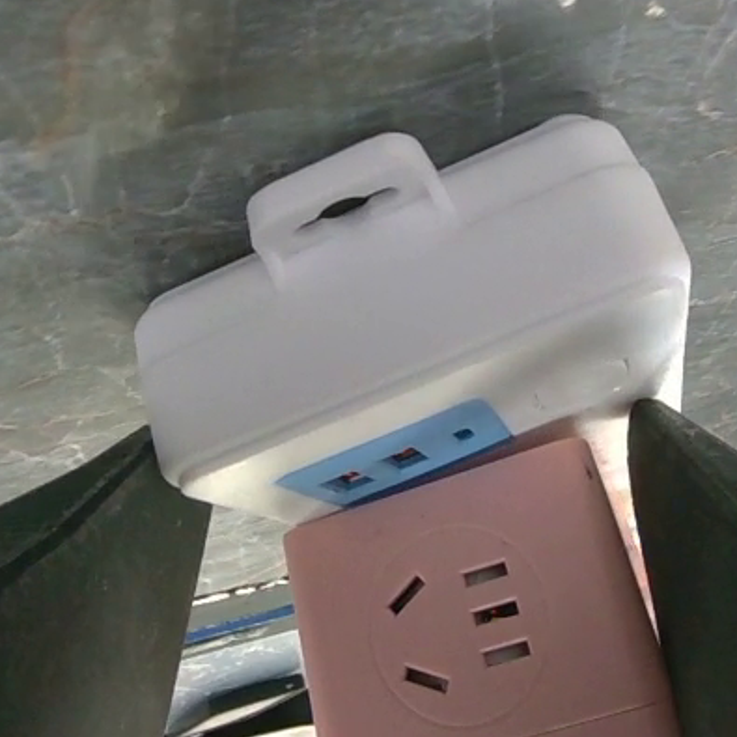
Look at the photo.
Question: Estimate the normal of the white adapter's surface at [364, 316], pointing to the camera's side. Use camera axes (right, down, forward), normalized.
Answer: x=-0.30, y=-0.11, z=-0.95

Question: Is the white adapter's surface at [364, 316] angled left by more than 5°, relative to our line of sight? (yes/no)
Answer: yes

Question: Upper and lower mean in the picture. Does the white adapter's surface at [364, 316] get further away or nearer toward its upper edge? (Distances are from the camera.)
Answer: further away

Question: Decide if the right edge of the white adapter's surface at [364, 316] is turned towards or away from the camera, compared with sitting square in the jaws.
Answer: towards

